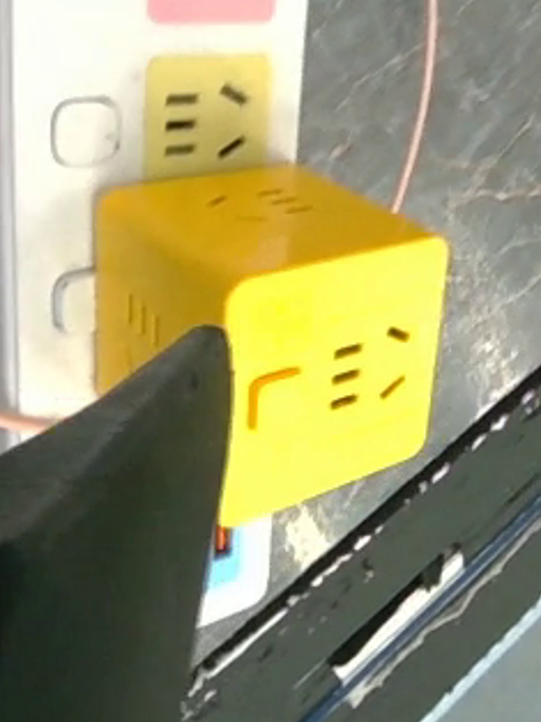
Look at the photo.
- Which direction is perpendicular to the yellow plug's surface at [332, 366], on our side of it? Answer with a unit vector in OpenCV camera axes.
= [0.55, 0.41, -0.73]
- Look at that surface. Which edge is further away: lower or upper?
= Lower
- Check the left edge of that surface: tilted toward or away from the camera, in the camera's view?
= Toward
